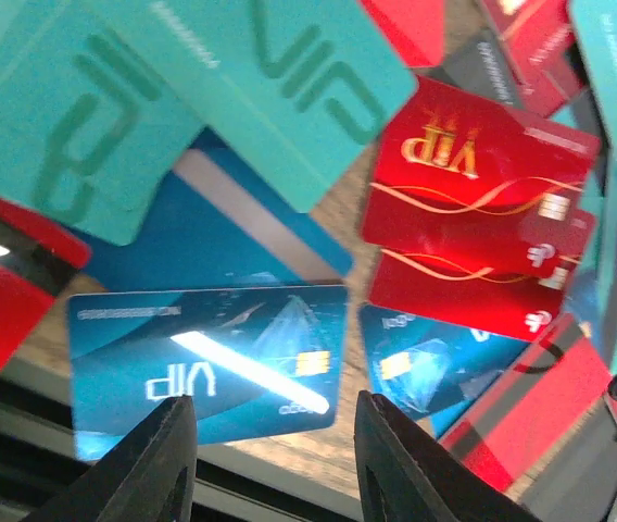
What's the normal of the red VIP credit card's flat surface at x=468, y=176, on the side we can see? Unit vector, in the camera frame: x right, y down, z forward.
x=0.33, y=0.22, z=-0.92

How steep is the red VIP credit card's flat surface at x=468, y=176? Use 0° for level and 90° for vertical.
1°

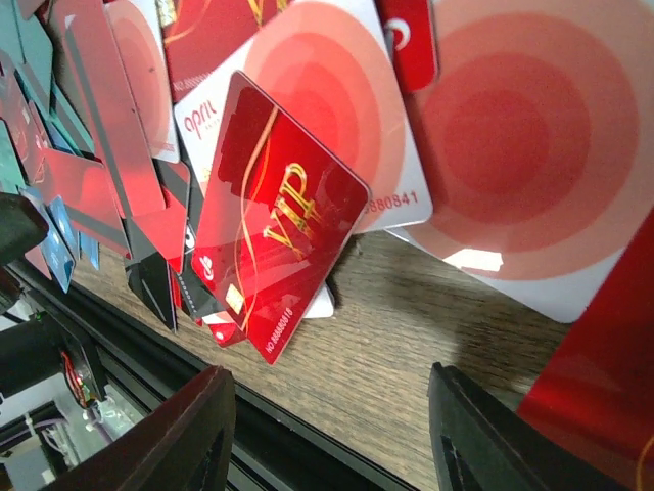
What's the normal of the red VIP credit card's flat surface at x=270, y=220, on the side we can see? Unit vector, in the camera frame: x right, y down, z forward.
x=-0.66, y=0.32, z=-0.68

